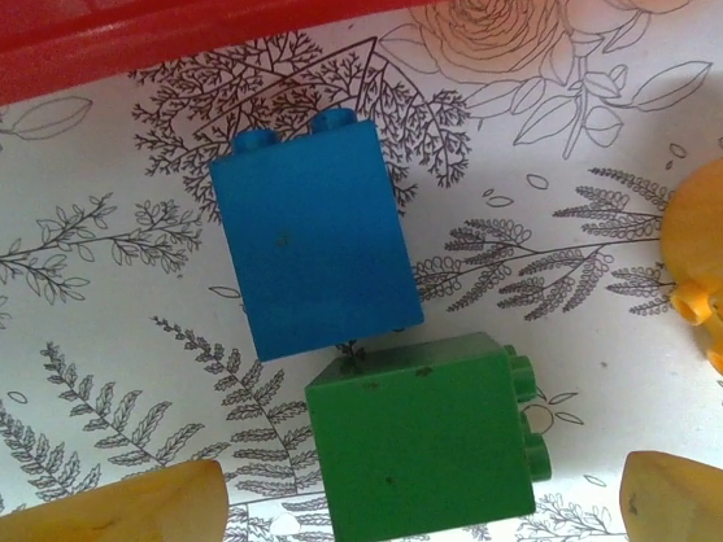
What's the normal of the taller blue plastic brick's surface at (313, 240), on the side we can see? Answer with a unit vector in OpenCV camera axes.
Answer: x=-0.12, y=0.00, z=-0.99
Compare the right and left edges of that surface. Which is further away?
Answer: the left edge
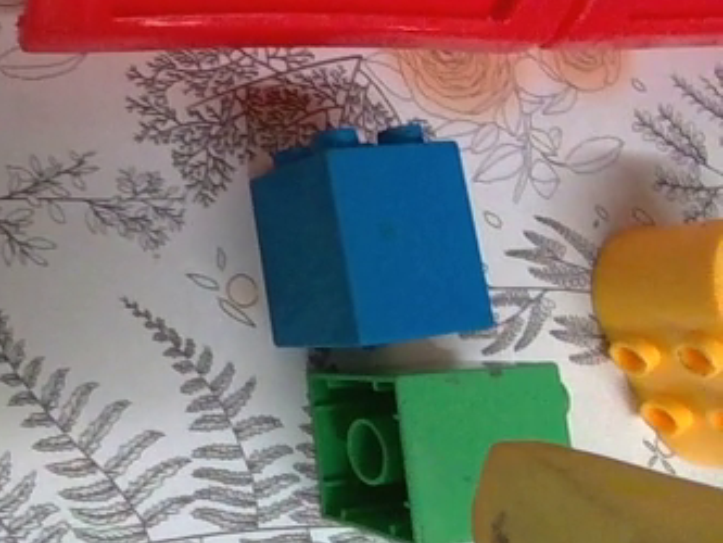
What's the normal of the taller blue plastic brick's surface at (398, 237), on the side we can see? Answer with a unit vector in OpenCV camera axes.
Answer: x=0.56, y=-0.10, z=-0.82
